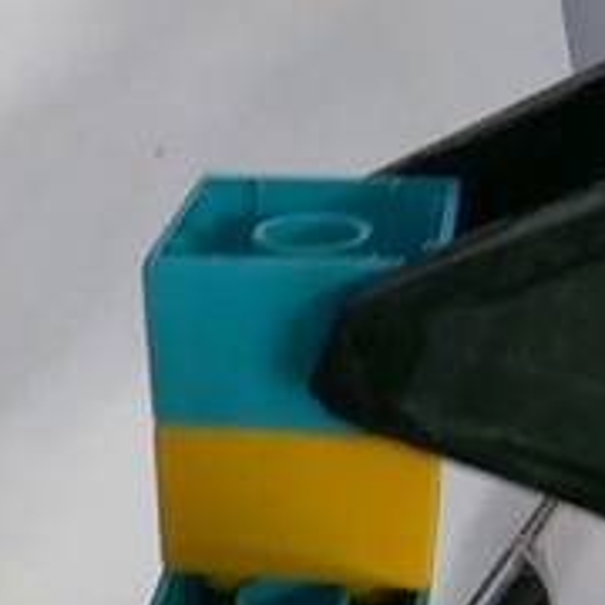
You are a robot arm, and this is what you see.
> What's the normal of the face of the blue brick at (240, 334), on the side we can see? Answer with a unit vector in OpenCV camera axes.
(-0.09, 0.29, -0.95)
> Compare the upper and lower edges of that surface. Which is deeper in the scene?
lower
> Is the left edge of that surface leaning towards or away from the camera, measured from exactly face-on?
away
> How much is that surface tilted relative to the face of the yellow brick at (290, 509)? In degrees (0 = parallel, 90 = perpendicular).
1°
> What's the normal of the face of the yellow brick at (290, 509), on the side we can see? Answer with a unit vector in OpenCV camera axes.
(-0.10, 0.27, -0.96)
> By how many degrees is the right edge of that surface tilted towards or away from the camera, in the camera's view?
7° towards
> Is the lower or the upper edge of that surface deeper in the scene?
lower
